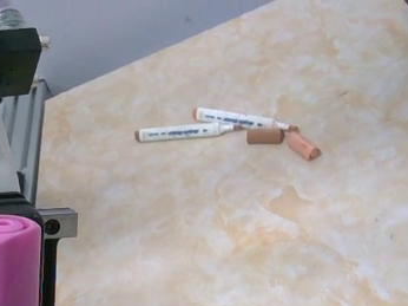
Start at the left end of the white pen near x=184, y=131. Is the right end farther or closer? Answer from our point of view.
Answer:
closer
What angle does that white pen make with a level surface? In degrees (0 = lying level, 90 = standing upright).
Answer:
0°
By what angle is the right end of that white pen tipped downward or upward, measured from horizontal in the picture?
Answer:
5° upward
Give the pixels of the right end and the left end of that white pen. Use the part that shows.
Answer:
x=236, y=127 and x=134, y=135
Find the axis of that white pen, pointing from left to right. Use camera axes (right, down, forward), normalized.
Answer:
(0.94, -0.02, -0.33)
